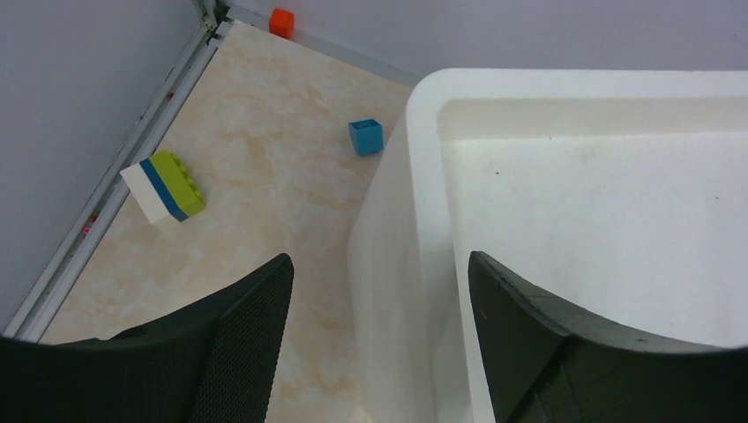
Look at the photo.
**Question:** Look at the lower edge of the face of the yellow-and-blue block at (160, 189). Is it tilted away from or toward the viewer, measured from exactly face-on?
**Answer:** toward the viewer

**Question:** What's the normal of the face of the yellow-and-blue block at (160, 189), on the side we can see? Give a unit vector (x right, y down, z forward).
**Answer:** [0.16, -0.28, -0.95]

